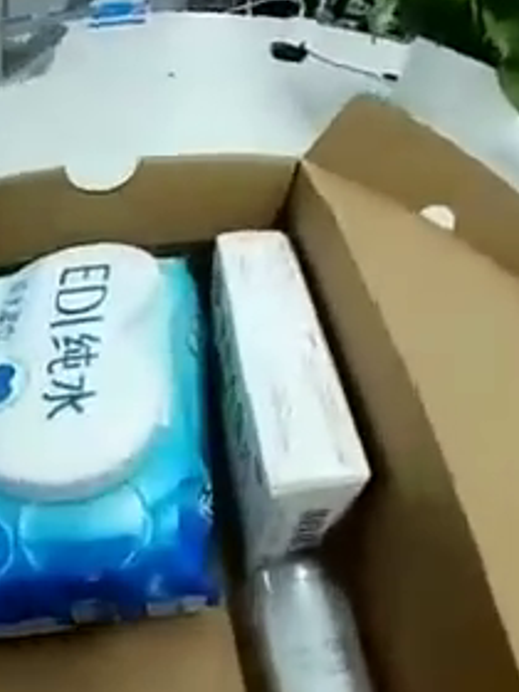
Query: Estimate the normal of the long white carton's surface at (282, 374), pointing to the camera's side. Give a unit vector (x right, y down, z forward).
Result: [0.11, -0.72, -0.68]
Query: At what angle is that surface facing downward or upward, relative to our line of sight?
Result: 44 degrees up.
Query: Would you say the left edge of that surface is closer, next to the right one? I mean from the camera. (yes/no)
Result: Yes.
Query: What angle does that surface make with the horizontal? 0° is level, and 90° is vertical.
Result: 4 degrees.
